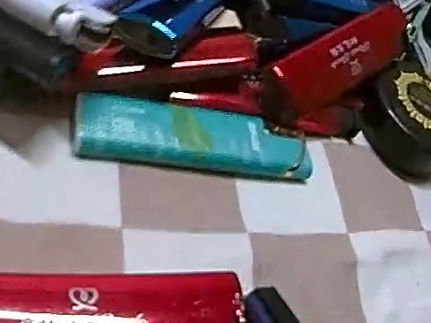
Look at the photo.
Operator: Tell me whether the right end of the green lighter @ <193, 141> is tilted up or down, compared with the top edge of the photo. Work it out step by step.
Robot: Ends: right <313, 165>; left <72, 119>
Result: down
